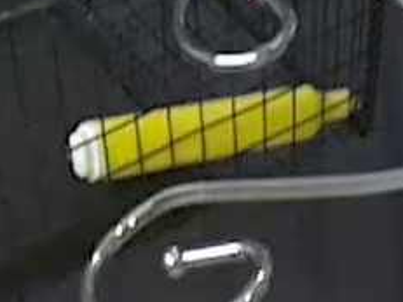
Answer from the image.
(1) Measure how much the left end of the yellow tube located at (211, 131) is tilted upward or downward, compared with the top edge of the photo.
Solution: downward by 10 degrees
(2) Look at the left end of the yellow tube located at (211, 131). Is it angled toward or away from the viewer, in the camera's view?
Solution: toward the viewer
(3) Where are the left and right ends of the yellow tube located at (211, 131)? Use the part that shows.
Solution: (69, 157) and (354, 105)
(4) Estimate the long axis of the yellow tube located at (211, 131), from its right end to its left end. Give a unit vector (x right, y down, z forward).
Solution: x=-0.81, y=0.14, z=-0.57
